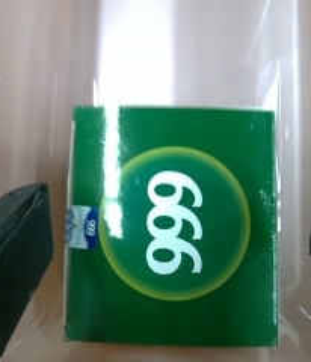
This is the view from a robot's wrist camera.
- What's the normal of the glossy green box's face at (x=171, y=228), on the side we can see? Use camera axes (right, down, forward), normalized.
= x=-0.01, y=-0.08, z=-1.00
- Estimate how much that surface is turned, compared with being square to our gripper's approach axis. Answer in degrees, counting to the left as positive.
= 2
